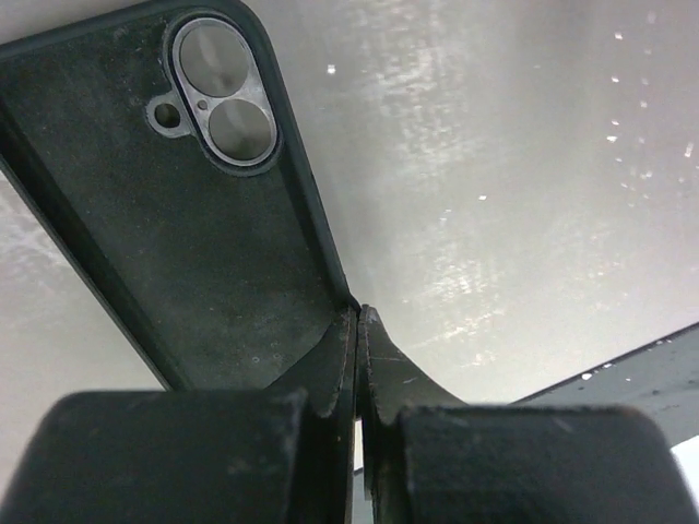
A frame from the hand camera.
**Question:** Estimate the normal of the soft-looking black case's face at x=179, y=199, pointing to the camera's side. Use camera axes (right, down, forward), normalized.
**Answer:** (0.21, 0.45, -0.87)

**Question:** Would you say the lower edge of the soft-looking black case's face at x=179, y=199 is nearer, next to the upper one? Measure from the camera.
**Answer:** Nope.

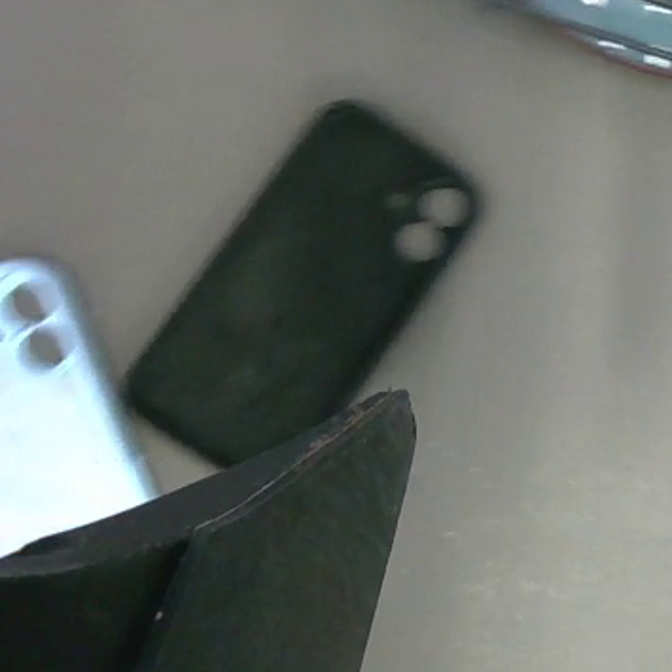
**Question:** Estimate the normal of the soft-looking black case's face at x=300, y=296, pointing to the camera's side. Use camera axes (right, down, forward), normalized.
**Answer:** (-0.19, 0.05, -0.98)

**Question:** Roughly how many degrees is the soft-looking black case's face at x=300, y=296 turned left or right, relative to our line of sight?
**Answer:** 14 deg left.

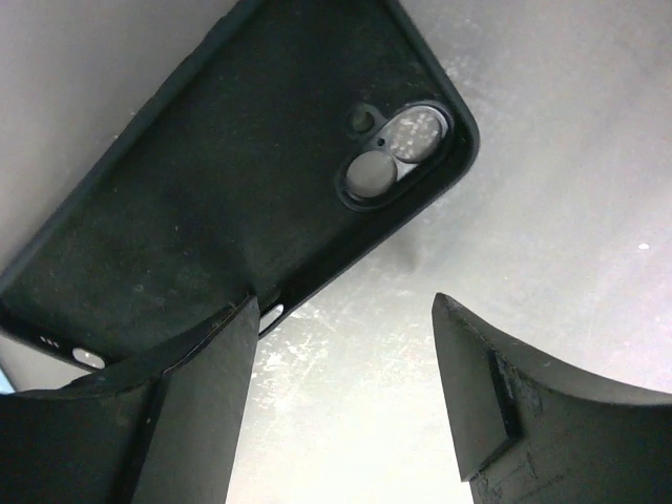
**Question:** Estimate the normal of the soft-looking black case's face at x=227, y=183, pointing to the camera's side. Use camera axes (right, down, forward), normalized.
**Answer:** (0.17, 0.58, -0.80)

